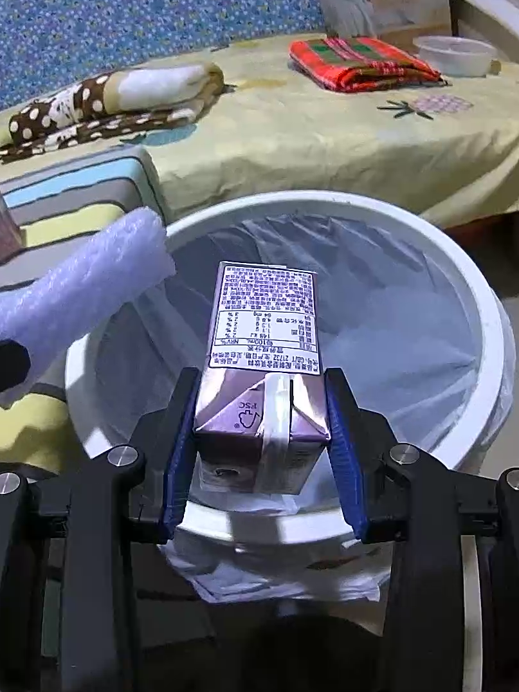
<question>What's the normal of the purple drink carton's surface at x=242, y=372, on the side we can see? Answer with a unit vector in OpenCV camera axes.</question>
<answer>x=0.02, y=-0.61, z=-0.79</answer>
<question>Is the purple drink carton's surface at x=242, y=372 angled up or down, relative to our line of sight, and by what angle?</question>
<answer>Up by 33°.</answer>
